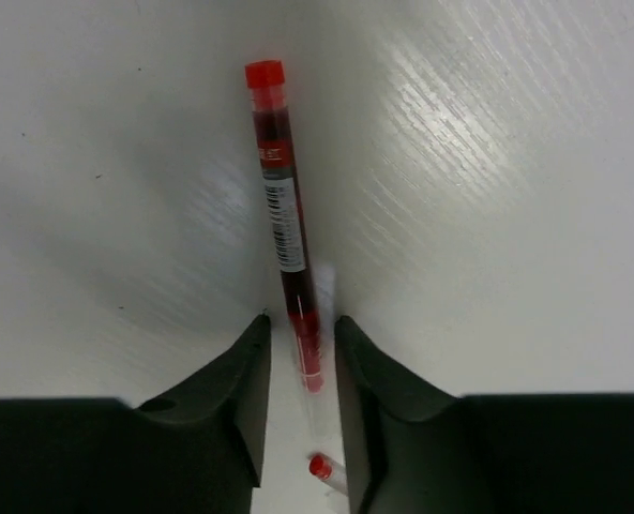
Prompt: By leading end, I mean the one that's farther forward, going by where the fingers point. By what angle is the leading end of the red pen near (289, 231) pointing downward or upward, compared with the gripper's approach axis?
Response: 73° upward

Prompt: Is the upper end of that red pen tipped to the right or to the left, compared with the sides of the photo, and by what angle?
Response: 10° to the left

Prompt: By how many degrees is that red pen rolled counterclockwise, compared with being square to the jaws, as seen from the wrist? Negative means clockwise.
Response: 7

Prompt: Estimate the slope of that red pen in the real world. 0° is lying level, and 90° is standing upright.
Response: 1°

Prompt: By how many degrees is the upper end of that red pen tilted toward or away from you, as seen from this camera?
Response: 31° toward me

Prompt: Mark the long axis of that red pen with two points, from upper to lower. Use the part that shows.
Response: (261, 61) and (317, 392)

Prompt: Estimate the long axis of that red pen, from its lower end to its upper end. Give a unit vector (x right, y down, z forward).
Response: x=-0.12, y=-0.85, z=-0.51

